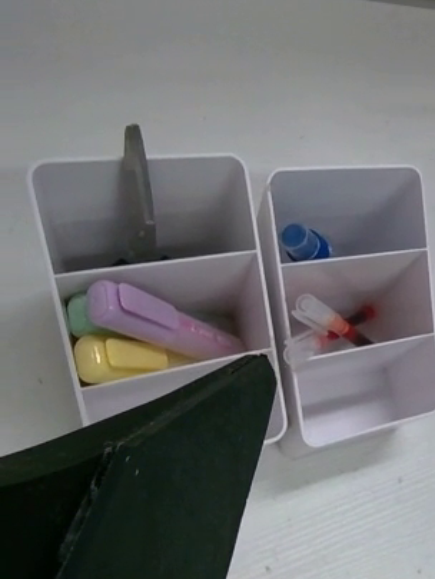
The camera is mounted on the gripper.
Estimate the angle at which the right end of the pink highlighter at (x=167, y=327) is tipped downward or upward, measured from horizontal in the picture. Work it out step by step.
Ends: right (x=241, y=357); left (x=86, y=294)
Result: downward by 22 degrees
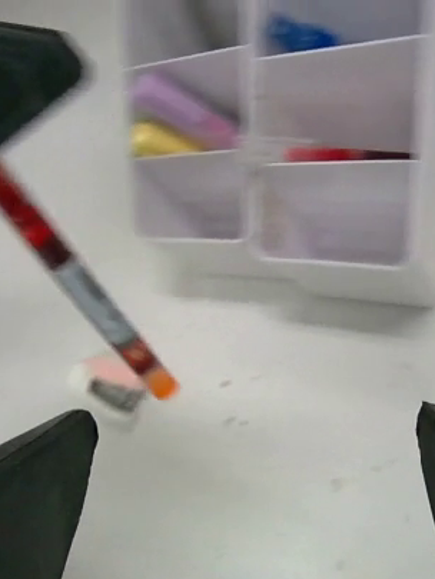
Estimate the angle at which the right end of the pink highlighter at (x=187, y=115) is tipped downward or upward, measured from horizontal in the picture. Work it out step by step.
Ends: right (x=237, y=145); left (x=134, y=83)
Result: downward by 31 degrees
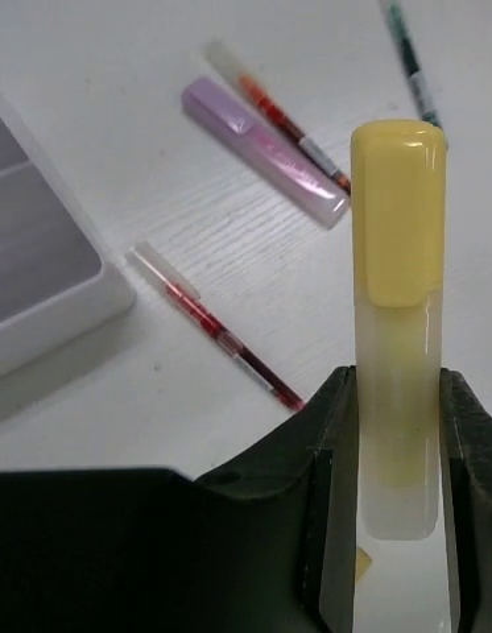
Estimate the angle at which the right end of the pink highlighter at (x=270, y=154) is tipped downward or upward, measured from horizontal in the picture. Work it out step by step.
Ends: right (x=343, y=214); left (x=187, y=86)
Result: downward by 40 degrees
